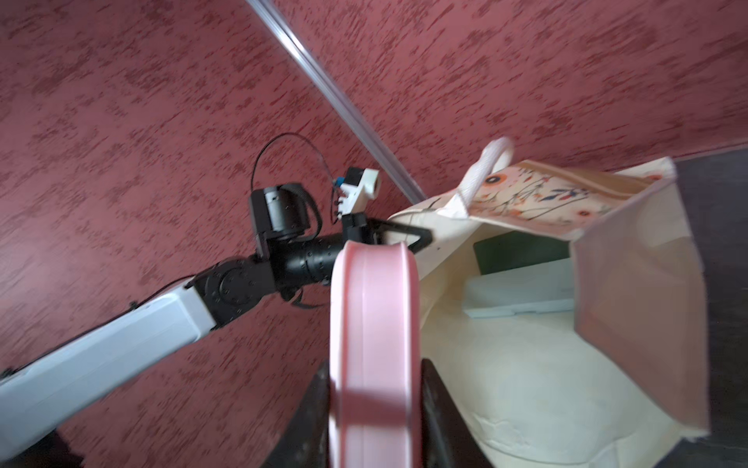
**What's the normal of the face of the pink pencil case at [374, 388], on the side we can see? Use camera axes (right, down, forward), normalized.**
[-0.03, -0.14, -0.99]

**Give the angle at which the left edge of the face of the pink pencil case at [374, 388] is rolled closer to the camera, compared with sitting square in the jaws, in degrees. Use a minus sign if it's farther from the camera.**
-2

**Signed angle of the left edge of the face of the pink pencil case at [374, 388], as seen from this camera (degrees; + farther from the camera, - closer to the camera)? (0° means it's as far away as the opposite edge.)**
2

